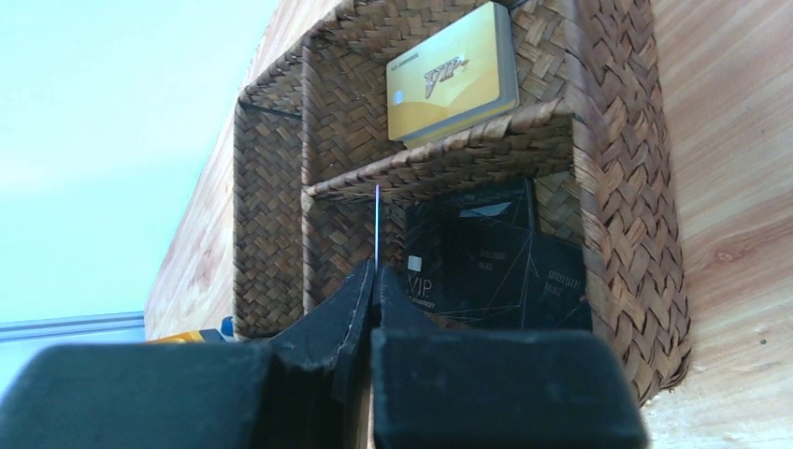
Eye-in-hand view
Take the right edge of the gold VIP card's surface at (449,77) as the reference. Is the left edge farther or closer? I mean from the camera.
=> Farther.
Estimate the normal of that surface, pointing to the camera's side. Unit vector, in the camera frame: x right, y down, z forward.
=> x=-0.74, y=-0.03, z=-0.68
